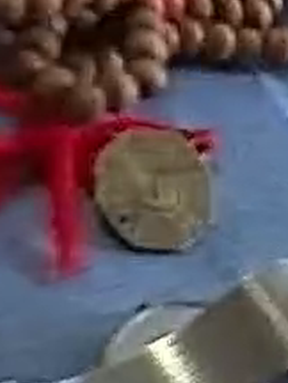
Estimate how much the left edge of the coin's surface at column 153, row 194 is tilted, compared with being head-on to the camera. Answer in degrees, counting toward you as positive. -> 19
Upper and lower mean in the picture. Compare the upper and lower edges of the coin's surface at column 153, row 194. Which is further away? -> the upper edge
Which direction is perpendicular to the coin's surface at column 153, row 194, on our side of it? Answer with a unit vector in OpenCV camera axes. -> [0.29, -0.39, -0.88]
